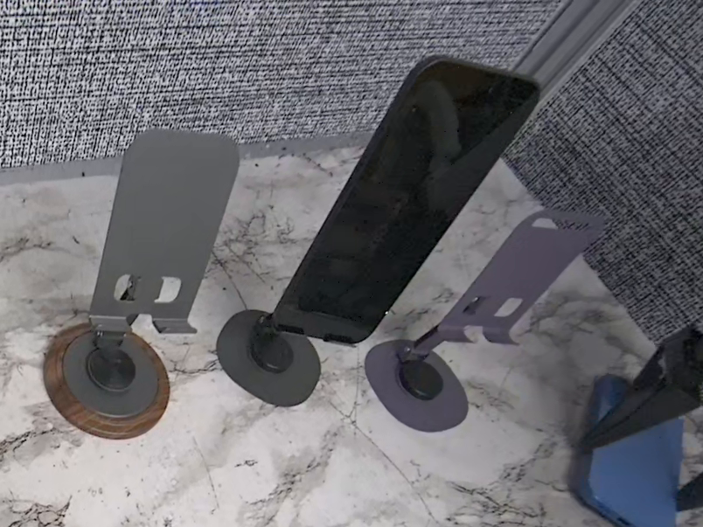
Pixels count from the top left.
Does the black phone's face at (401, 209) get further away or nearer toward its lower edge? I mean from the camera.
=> Further away
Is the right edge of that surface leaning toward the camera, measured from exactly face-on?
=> No
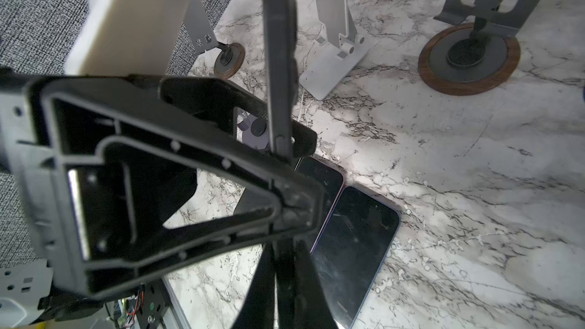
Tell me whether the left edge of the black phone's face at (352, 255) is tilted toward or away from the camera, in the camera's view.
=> Away
